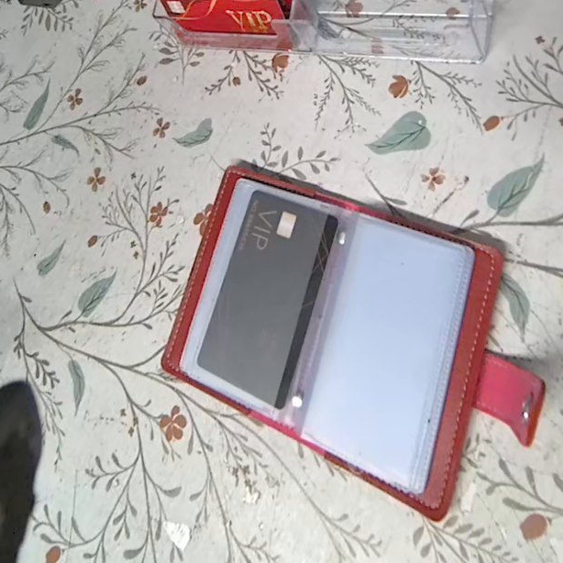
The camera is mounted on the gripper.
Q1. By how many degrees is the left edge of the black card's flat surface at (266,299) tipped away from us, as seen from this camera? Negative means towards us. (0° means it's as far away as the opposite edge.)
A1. 33

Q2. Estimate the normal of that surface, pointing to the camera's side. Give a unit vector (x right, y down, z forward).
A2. [-0.53, -0.09, -0.85]

